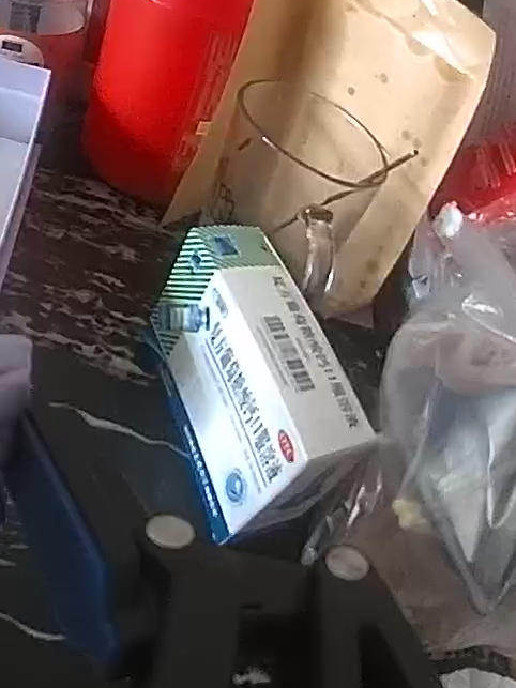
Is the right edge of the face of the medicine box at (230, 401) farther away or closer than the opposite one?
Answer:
Closer
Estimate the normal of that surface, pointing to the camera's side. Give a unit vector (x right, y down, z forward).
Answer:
[-0.77, 0.07, -0.63]
